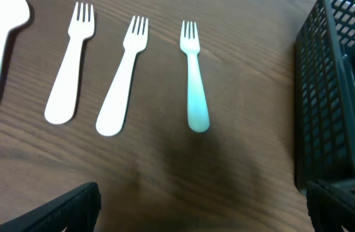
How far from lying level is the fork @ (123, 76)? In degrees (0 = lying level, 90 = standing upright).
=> 0°
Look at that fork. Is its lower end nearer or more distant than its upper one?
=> Nearer
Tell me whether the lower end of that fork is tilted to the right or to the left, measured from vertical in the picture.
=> To the left
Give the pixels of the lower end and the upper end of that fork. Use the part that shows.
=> (105, 136) and (142, 16)
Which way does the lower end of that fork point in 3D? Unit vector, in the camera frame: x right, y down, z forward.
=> (-0.09, 0.85, -0.52)
